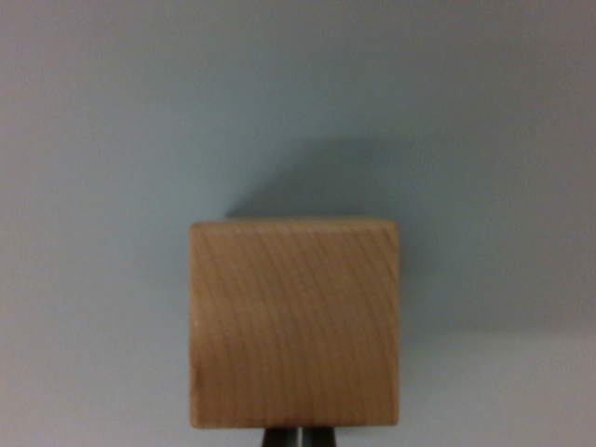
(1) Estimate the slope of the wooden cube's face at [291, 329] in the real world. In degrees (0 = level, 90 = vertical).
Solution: 1 degree
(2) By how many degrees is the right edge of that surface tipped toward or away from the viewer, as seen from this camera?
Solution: toward by 1 degree
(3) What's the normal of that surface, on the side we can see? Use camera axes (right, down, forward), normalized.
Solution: x=-0.01, y=0.05, z=-1.00
